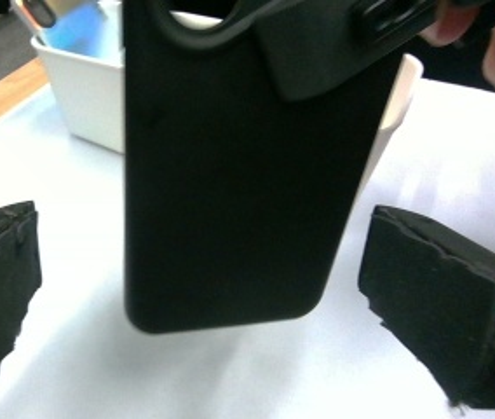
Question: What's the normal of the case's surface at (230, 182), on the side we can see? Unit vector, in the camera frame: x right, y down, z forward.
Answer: x=0.31, y=0.53, z=-0.79

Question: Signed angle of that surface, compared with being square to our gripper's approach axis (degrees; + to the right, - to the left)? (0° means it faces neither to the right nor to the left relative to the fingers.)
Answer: 8

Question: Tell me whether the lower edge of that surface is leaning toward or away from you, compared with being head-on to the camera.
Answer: away from me

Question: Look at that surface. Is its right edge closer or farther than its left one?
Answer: farther

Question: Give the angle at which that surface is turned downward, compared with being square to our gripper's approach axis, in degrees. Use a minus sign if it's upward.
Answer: 15

